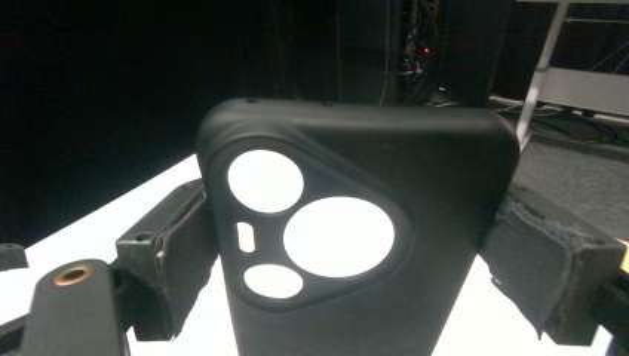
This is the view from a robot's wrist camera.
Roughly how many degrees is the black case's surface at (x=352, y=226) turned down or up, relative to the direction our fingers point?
down by 8°
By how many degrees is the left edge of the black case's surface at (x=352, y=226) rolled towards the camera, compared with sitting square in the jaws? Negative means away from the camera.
0
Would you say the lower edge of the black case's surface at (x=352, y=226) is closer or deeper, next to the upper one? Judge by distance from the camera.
deeper
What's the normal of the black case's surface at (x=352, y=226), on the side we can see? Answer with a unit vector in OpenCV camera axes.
[0.00, 0.43, -0.90]
